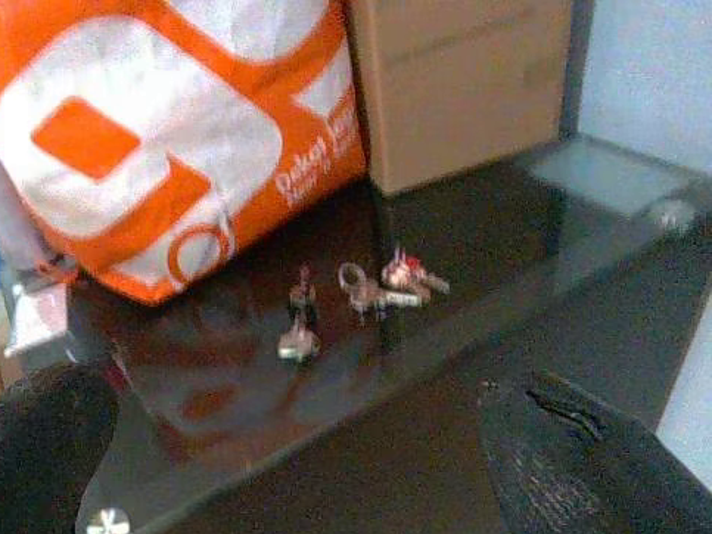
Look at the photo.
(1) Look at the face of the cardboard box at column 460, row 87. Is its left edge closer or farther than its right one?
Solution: Closer.
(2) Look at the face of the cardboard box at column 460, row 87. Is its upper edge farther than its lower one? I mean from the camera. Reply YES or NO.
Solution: NO
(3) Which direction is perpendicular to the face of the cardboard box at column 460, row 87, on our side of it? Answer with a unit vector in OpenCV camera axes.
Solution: (0.36, 0.55, -0.76)
